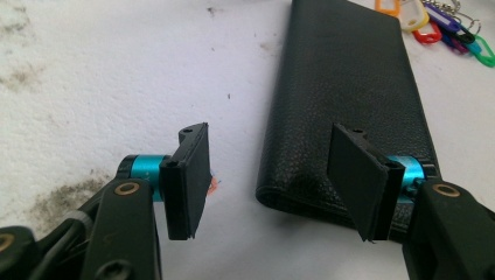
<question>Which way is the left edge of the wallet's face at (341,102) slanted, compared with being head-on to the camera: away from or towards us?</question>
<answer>towards</answer>
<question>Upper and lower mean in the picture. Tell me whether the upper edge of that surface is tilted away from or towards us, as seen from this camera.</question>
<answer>away</answer>
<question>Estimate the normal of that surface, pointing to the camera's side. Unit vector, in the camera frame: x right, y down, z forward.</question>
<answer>x=0.18, y=-0.52, z=-0.83</answer>
